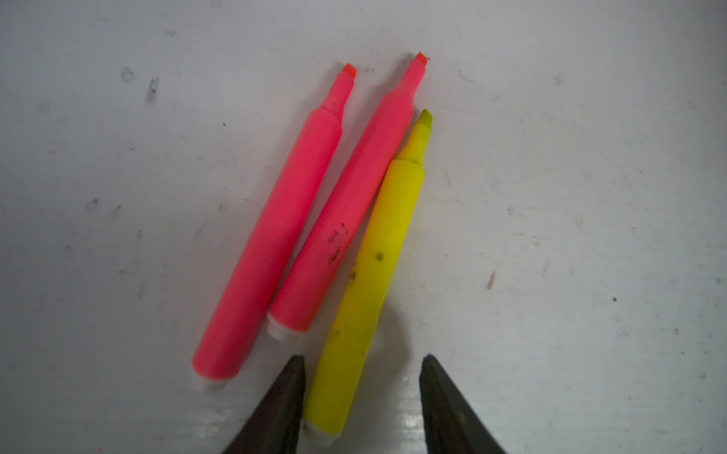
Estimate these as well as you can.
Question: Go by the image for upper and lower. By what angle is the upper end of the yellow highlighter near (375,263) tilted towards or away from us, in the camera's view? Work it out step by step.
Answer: Ends: upper (427,110); lower (315,441)
Axis, lower to upper (right, down, forward): x=0.35, y=-0.91, z=0.20
Result: 7 degrees away

